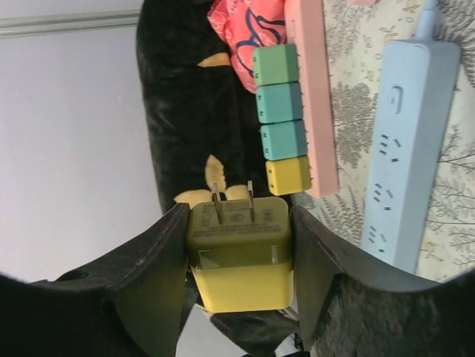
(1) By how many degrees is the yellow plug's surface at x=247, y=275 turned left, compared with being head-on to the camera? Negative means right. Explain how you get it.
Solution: Normal (right, down, forward): (-0.04, 0.58, -0.81)
Result: 2
